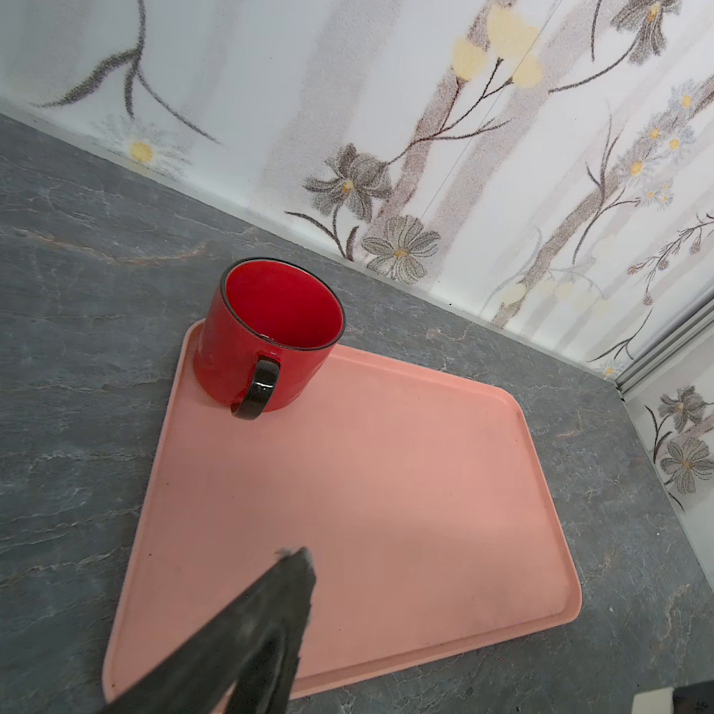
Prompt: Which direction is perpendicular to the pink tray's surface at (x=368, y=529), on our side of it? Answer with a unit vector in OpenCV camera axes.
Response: [0.43, -0.59, -0.68]

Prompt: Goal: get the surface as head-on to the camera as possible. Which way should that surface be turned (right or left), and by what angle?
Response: Turn it left by 27°.

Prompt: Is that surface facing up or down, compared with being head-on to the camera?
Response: Up.

